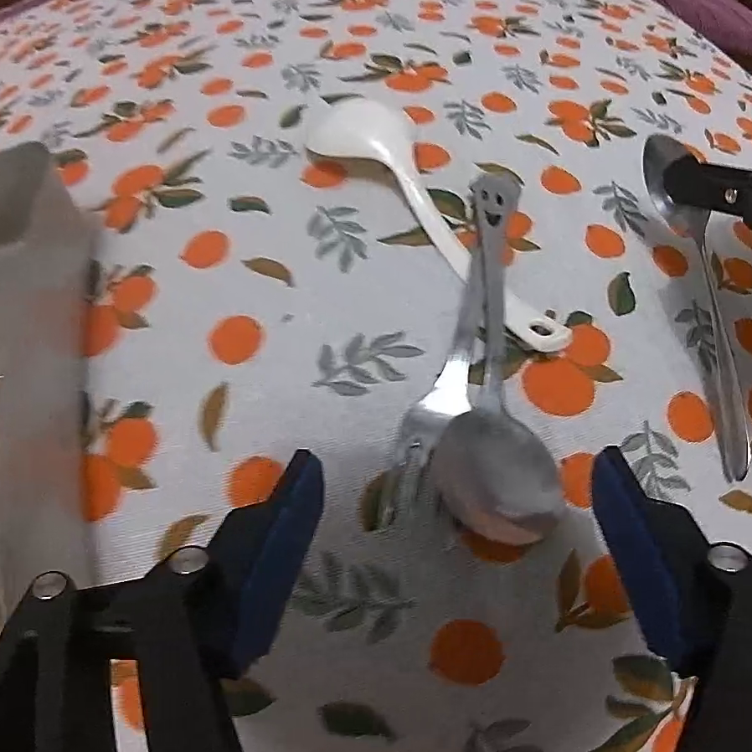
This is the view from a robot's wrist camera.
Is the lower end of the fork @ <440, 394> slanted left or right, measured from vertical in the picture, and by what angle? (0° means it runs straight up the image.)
22 deg left
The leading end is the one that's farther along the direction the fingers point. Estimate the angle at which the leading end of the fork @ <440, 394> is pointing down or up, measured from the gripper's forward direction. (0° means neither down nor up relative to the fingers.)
41 deg up
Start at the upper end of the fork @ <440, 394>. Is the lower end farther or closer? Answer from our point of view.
Closer
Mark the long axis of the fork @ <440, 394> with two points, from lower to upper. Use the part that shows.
<387, 525> and <494, 262>
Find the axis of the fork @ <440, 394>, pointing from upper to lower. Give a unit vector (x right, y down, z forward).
[-0.40, 0.82, -0.40]
